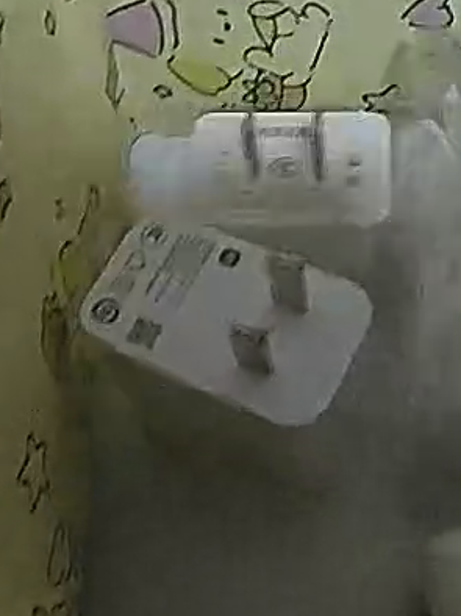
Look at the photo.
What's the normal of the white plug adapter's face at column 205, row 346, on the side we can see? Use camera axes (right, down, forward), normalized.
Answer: [-0.13, -0.39, -0.91]
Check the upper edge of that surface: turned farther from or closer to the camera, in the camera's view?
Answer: Farther
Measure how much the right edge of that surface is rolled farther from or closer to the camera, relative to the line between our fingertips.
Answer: 9 degrees closer
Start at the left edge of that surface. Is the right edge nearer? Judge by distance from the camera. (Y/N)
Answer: Y
